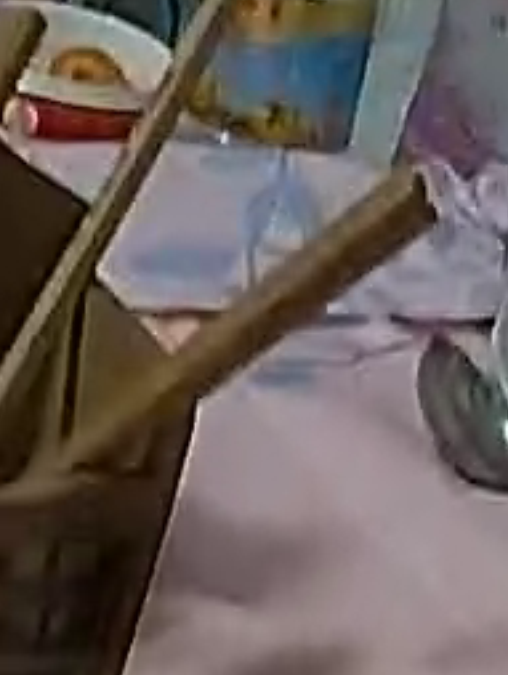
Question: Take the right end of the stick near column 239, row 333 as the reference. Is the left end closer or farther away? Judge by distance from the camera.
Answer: Farther away.

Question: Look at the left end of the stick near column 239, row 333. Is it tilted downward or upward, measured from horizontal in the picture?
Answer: Downward.

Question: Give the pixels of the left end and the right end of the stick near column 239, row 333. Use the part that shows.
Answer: column 46, row 480 and column 432, row 186

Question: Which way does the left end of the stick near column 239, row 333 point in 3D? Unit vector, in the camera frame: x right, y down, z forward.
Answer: (-0.74, 0.56, 0.38)

